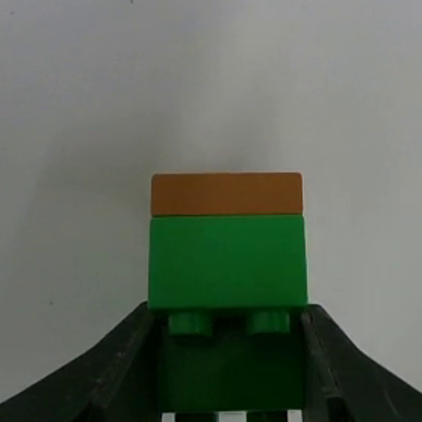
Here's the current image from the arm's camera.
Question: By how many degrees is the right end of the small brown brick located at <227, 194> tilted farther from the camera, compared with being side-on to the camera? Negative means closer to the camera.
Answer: 0

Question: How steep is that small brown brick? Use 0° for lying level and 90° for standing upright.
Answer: 10°

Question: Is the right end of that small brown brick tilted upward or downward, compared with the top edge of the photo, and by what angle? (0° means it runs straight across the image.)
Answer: upward by 1°

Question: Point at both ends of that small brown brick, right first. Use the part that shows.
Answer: <301, 193> and <151, 195>

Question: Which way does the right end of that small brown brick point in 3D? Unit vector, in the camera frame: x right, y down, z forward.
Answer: x=1.00, y=-0.02, z=-0.02

